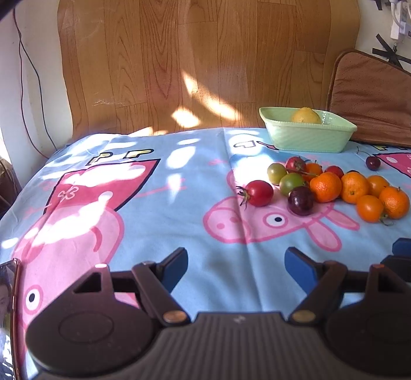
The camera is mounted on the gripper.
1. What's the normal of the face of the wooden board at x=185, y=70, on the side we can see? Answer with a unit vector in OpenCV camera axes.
x=-0.02, y=0.60, z=-0.80
